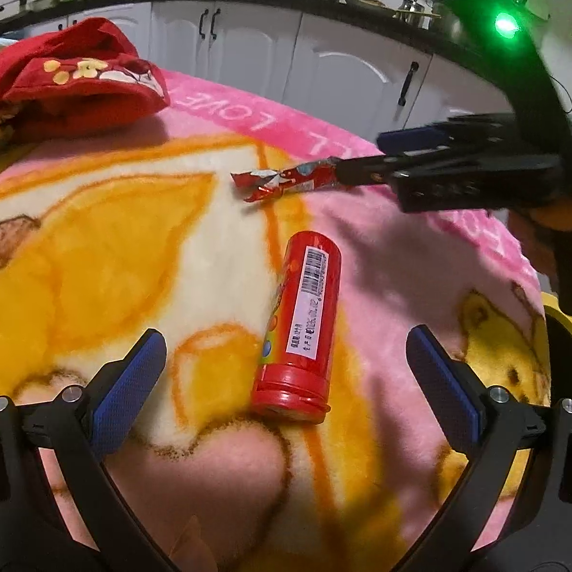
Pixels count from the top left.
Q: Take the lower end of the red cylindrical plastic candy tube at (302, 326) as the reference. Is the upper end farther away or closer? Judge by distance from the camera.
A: Farther away
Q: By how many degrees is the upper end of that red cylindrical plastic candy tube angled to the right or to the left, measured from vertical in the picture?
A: Right by 9°
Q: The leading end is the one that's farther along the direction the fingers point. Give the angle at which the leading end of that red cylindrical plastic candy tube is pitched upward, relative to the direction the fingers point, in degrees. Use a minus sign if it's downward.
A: 32
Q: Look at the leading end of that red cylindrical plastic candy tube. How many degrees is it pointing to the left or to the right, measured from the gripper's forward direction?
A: Right by 12°
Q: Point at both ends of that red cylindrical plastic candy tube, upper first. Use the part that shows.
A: (315, 231) and (286, 421)
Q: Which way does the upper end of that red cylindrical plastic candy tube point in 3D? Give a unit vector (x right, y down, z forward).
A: [0.16, -0.80, 0.58]
